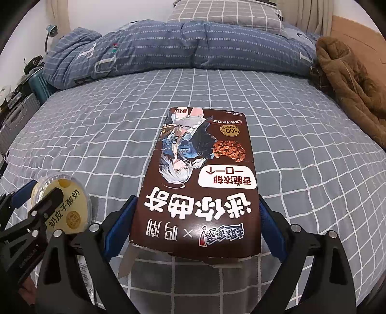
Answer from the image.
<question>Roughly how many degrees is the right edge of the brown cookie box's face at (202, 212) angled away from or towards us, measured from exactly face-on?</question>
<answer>0°</answer>
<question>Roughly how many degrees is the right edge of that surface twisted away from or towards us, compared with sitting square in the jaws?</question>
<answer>2° towards</answer>
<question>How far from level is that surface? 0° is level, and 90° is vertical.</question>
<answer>4°</answer>
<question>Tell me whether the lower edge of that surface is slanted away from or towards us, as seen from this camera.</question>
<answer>towards</answer>
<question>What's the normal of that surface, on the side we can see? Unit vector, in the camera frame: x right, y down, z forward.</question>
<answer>(-0.05, -0.61, -0.79)</answer>
